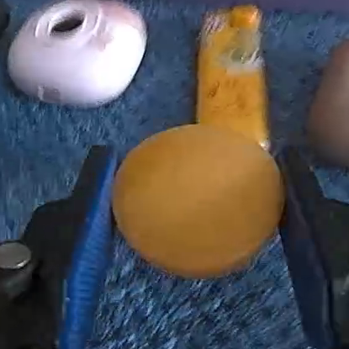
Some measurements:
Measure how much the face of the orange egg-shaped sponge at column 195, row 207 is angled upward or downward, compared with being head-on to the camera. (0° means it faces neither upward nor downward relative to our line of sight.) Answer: Upward by 17°.
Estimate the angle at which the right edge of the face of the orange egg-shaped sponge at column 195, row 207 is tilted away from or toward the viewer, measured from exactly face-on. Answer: Toward the viewer by 3°.
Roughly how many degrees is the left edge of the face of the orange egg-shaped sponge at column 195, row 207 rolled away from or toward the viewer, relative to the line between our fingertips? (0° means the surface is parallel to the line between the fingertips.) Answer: Away from the viewer by 3°.
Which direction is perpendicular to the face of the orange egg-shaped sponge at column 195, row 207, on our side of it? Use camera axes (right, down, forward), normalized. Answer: x=-0.09, y=-0.35, z=-0.93
